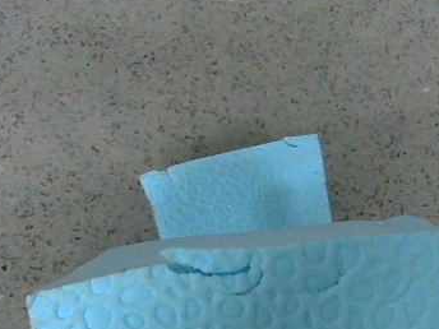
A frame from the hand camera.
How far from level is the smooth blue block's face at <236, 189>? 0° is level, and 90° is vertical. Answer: 5 degrees
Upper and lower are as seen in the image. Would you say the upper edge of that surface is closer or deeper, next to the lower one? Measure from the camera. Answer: deeper
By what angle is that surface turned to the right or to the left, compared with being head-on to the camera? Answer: right by 6 degrees
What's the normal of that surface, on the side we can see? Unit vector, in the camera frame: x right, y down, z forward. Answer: [0.06, -0.32, -0.95]
